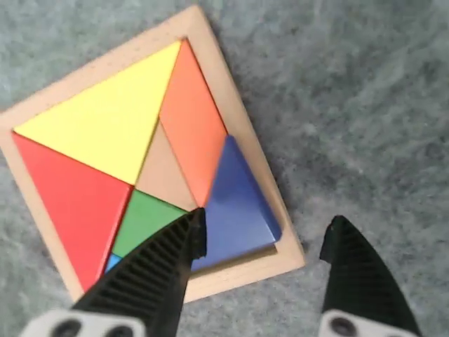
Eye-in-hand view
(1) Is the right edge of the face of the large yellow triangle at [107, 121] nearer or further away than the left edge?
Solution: nearer
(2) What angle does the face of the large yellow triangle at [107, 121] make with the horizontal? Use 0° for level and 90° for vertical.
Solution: 2 deg
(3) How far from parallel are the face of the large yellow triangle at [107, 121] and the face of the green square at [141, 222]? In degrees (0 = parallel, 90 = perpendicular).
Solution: 1 deg
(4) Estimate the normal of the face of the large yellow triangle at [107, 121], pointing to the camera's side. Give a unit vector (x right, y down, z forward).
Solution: (-0.20, 0.17, -0.96)
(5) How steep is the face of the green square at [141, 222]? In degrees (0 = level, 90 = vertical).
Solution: 1 deg
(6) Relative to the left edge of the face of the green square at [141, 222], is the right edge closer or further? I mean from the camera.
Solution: closer
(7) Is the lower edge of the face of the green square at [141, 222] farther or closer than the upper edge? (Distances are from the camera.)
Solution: farther
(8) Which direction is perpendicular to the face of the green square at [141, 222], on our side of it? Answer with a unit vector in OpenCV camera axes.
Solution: (-0.21, 0.19, -0.96)
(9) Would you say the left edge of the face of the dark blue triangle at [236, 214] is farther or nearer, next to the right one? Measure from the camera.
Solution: farther
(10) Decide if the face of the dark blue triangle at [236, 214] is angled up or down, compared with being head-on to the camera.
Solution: down
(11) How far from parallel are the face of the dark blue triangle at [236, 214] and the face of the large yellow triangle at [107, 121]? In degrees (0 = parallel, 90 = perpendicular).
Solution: 3 deg
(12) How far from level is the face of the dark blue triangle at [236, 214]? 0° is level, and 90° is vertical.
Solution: 2 deg
